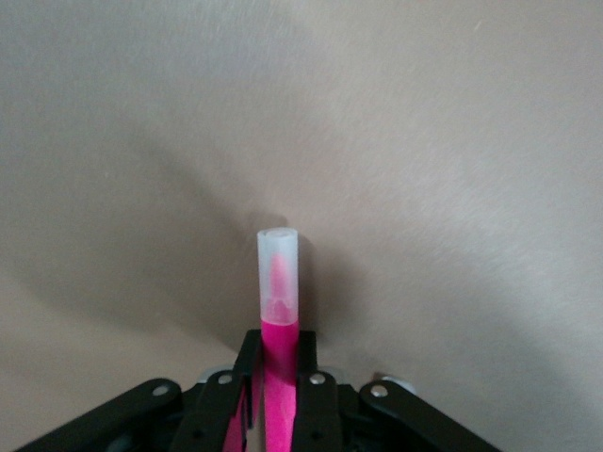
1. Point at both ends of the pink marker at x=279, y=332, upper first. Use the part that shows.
x=279, y=228 and x=279, y=451
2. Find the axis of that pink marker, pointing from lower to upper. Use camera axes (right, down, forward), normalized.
x=0.01, y=-0.98, z=-0.17
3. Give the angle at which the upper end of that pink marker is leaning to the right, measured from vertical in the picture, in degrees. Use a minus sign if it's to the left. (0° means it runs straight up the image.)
0
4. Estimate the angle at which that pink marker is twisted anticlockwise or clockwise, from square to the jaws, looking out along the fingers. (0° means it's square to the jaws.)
Clockwise by 2 degrees.
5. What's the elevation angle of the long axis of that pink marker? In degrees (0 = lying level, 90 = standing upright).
4 degrees.
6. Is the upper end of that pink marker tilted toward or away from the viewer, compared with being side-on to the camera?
Toward.
